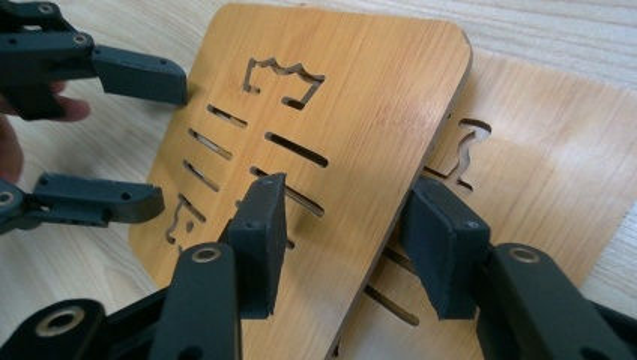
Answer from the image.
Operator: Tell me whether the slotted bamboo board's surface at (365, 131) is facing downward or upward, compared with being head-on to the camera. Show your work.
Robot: Normal (right, down, forward): (-0.55, -0.17, -0.82)
Result: Upward.
